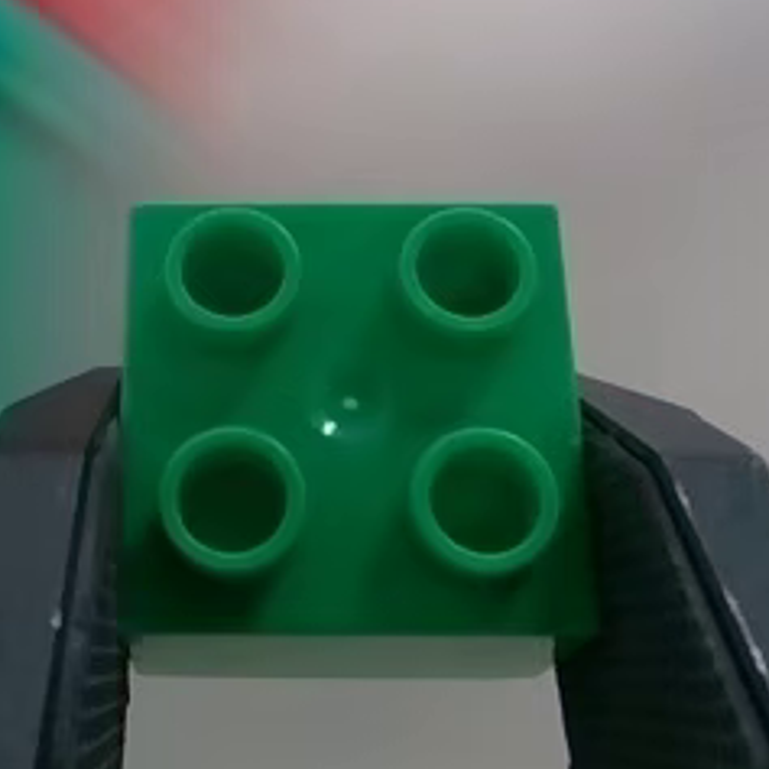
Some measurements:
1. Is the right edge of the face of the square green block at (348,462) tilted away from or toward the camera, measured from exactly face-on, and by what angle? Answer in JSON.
{"direction": "away", "degrees": 1}
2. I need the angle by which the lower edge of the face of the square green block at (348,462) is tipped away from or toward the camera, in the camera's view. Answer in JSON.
{"direction": "toward", "degrees": 15}
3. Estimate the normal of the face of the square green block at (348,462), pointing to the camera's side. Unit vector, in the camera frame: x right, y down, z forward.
(0.04, -0.32, -0.95)
